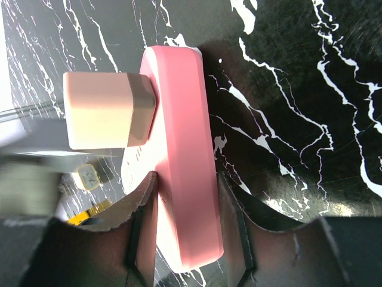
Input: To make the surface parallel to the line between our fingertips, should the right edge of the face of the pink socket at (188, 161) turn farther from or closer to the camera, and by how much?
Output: turn it 15 degrees closer to the camera
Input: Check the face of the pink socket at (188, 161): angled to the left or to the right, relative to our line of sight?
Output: to the right
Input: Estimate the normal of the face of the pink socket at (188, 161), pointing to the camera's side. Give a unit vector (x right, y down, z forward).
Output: (0.24, -0.02, -0.97)
